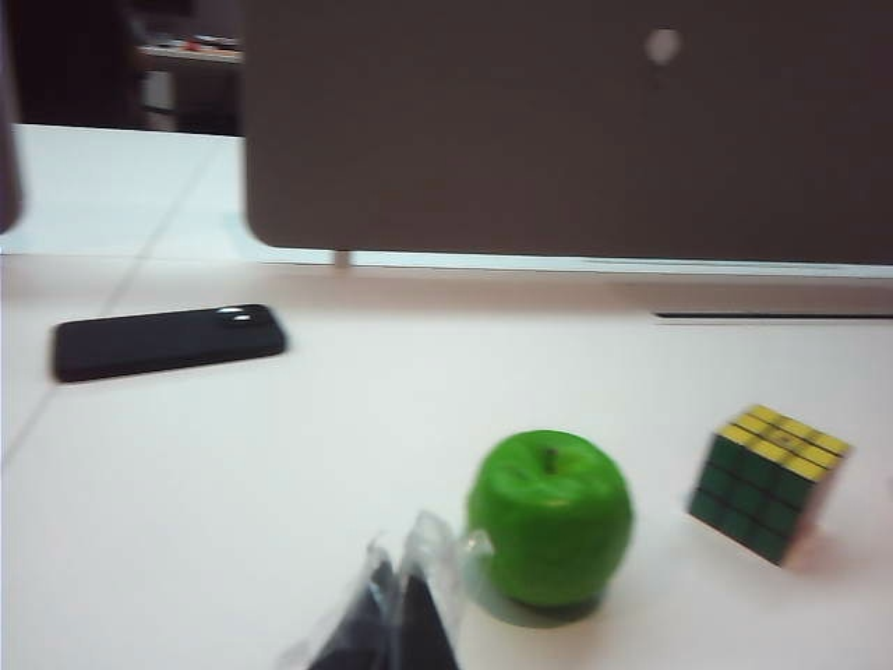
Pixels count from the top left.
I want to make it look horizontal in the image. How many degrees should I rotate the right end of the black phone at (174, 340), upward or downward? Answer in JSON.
{"turn": "down", "degrees": 8}

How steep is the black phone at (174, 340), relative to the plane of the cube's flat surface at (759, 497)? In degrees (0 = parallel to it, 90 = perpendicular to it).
78°

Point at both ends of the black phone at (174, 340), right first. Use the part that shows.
(283, 325) and (51, 357)

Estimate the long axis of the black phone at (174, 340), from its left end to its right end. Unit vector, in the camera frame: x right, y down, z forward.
x=0.86, y=-0.14, z=0.49

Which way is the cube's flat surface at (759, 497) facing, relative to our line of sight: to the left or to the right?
left

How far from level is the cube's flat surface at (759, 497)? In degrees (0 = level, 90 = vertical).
89°

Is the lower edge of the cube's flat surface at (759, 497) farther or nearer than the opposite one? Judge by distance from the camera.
farther

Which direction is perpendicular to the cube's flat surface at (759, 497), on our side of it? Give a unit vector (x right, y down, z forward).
x=-0.74, y=0.21, z=-0.64

